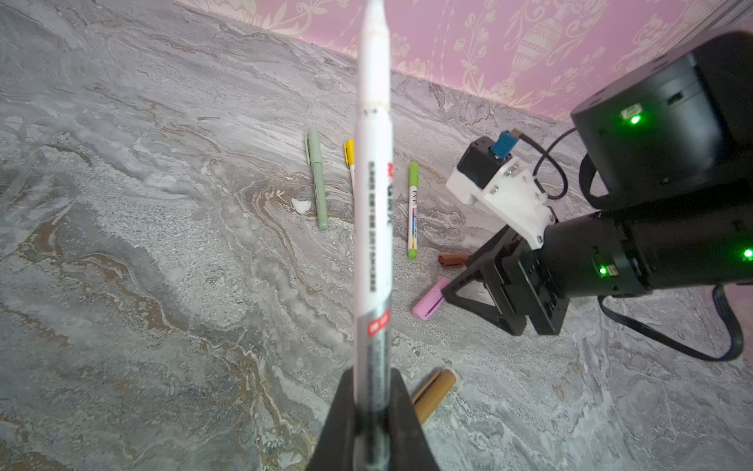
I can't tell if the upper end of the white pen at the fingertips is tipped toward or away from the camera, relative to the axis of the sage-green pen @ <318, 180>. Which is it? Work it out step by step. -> Ends: upper <377, 0>; lower <369, 470>
Axis, lower to upper (right, down, forward): (0.02, -0.99, -0.11)
Other ends: upper <311, 127>; lower <325, 229>
Other axis, lower to upper: (-0.22, -0.87, 0.44)
Result: Toward.
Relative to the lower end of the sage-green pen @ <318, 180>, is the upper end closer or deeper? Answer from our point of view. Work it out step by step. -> Ends: upper <311, 127>; lower <325, 229>
Axis, lower to upper (right, down, forward): (-0.22, -0.87, 0.44)
Result: Deeper.
